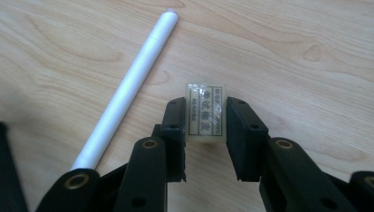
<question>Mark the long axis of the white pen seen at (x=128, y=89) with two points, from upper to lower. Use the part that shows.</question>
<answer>(x=173, y=10) and (x=80, y=173)</answer>
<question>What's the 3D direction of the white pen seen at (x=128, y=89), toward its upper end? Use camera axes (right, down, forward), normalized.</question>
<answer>[0.42, -0.88, 0.22]</answer>
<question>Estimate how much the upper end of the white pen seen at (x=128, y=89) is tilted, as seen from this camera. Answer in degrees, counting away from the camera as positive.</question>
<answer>11</answer>
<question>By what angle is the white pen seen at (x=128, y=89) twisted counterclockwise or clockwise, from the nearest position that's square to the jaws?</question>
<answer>29 deg clockwise.</answer>
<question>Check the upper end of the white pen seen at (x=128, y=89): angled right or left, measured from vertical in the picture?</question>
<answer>Right.</answer>
